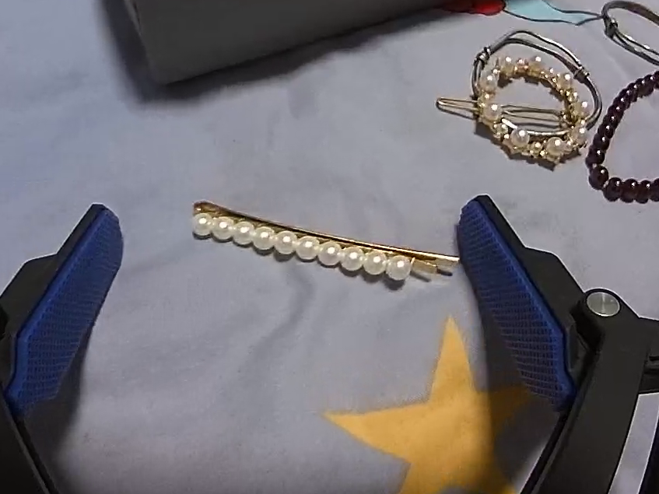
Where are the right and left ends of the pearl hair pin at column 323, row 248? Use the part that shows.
column 456, row 272 and column 190, row 216

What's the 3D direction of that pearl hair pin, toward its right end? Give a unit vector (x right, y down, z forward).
[0.98, 0.21, -0.02]

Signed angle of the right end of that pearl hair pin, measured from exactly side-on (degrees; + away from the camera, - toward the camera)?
-2

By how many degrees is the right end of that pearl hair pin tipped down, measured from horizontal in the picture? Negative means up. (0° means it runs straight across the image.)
12

